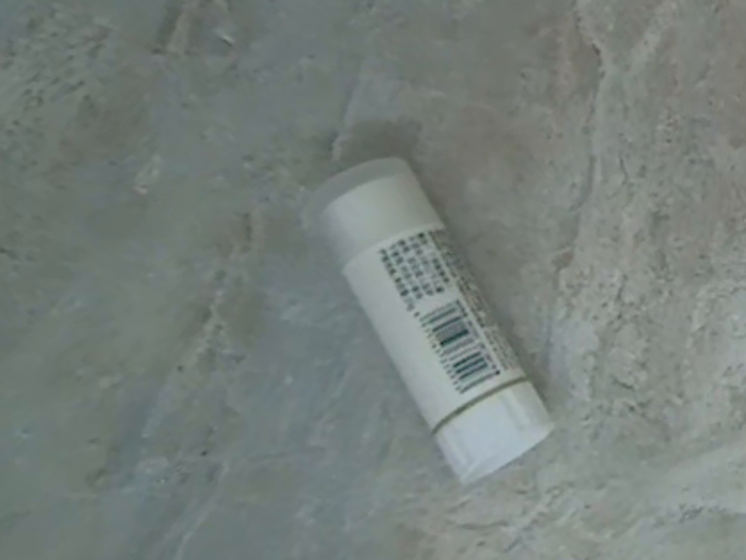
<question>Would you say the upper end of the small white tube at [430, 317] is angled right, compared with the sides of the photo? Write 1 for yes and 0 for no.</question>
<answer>0</answer>
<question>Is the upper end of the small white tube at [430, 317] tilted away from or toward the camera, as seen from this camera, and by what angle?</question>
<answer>away by 15 deg</answer>
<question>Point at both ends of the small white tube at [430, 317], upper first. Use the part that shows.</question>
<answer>[351, 169] and [508, 462]</answer>
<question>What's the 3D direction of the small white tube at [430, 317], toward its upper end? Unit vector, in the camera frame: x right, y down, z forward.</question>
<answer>(-0.42, -0.86, 0.29)</answer>
